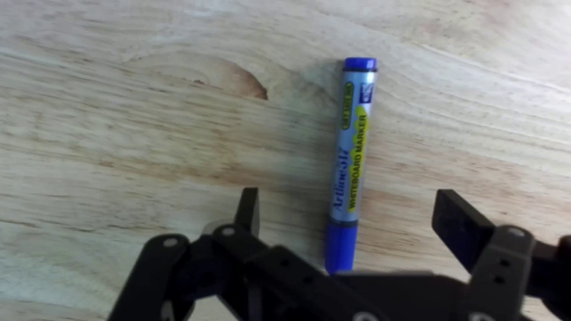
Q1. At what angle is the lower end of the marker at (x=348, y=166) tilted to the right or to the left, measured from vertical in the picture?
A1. To the left by 5°.

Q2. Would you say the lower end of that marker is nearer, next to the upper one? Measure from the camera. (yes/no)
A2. No.

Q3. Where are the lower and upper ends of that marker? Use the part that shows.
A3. (x=338, y=275) and (x=358, y=57)

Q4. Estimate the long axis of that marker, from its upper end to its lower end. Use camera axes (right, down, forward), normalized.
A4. (-0.03, 0.96, 0.29)

